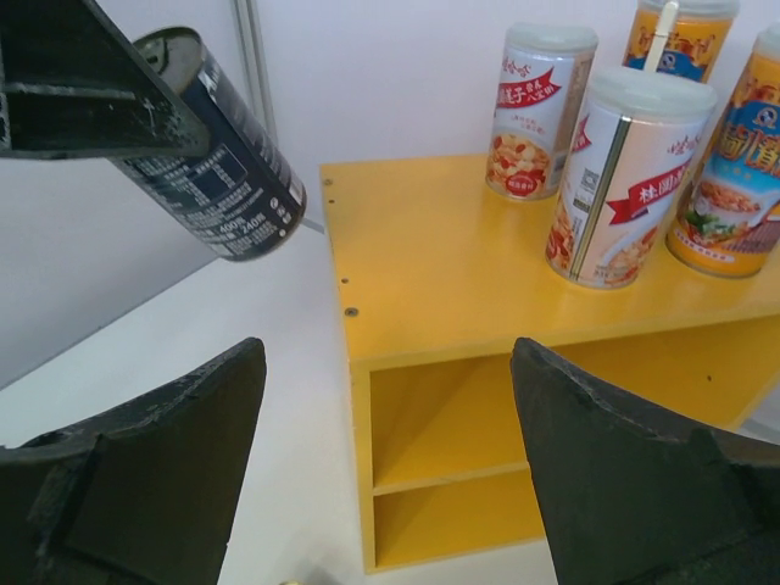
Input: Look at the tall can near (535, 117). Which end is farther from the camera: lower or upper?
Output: the lower end
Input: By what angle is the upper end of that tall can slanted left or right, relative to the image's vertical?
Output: right by 13°
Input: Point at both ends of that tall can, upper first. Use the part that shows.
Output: (556, 24) and (517, 199)
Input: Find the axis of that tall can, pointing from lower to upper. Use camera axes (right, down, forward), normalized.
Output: x=0.02, y=-0.74, z=-0.67
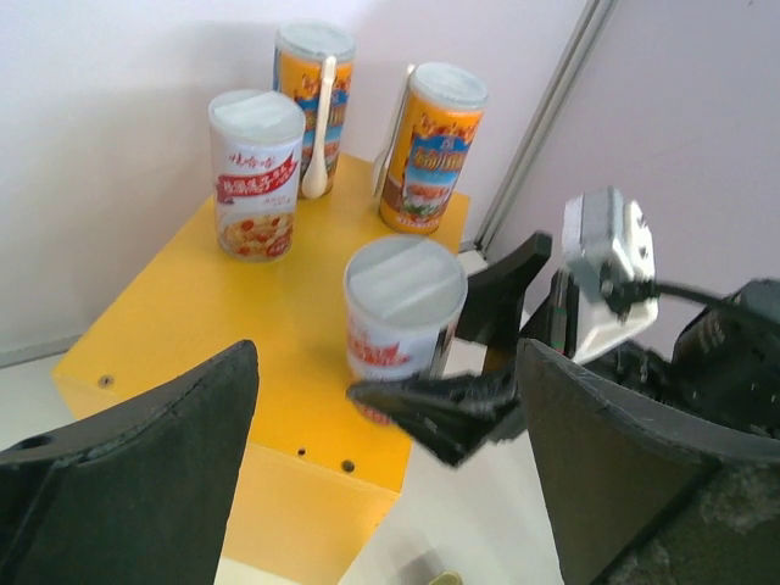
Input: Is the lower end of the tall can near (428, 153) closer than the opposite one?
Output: no
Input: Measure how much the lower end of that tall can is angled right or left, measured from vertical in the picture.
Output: left by 17°
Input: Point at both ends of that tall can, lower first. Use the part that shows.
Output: (404, 232) and (455, 65)
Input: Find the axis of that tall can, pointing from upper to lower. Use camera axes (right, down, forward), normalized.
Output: x=-0.21, y=0.67, z=0.71
